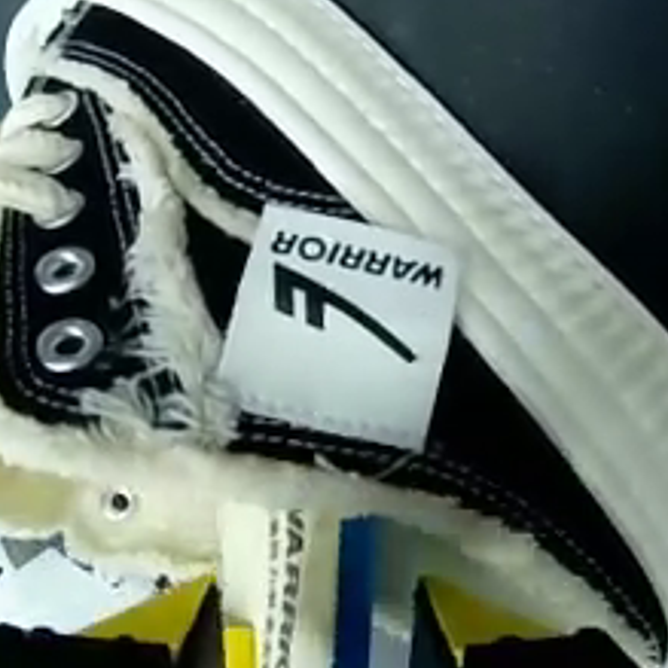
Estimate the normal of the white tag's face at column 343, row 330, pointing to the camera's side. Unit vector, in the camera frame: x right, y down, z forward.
x=-0.15, y=-0.25, z=-0.96

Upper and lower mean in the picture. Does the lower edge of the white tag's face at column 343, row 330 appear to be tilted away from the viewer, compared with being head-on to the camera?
No.

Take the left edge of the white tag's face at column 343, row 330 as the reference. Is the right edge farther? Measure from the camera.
No.

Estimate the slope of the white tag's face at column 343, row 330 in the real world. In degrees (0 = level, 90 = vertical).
64 degrees.

